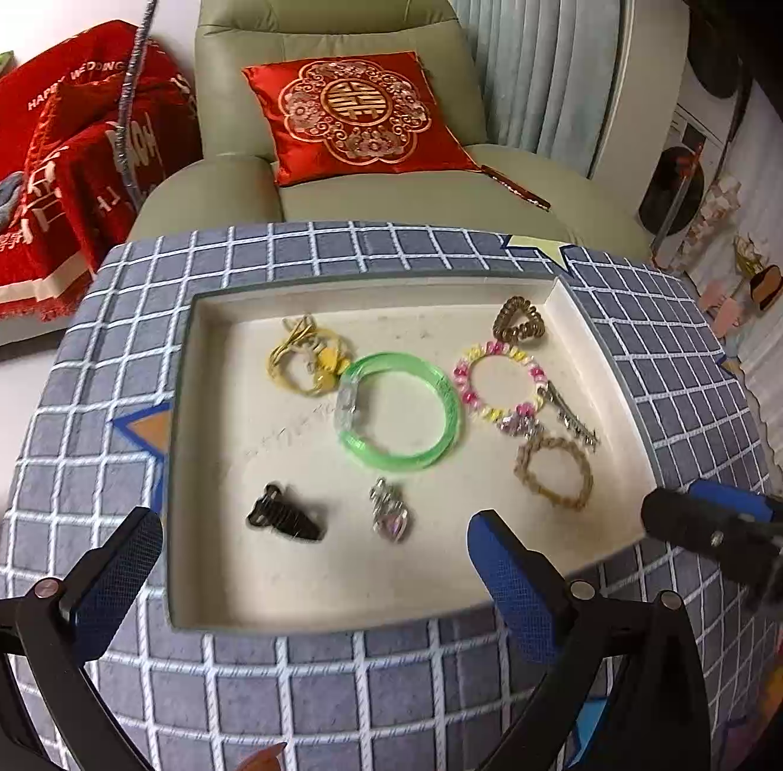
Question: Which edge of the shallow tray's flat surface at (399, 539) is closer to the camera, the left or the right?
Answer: Left

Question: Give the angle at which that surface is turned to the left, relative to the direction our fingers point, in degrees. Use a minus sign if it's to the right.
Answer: 5

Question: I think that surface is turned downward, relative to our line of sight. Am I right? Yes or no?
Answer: No

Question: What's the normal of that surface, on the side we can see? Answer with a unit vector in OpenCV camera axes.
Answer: [0.14, -0.54, -0.83]

